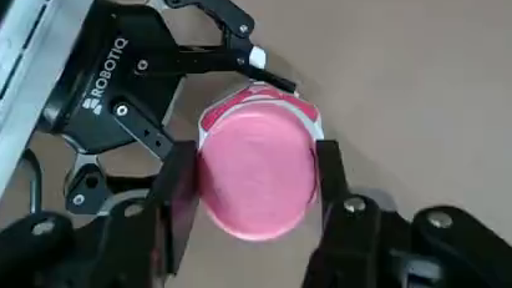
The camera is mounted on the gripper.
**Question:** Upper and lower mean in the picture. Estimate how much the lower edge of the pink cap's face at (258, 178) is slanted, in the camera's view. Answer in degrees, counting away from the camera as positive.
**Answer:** 15

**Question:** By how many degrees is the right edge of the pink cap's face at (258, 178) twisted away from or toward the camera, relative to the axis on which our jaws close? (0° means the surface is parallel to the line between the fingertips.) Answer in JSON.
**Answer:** {"direction": "none", "degrees": 0}

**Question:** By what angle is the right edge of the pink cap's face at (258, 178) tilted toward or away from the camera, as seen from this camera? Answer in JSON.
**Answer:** {"direction": "toward", "degrees": 4}

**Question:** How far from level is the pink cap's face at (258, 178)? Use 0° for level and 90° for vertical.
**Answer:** 2 deg

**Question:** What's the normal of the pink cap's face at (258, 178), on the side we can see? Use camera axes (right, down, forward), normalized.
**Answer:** (-0.07, 0.19, -0.98)

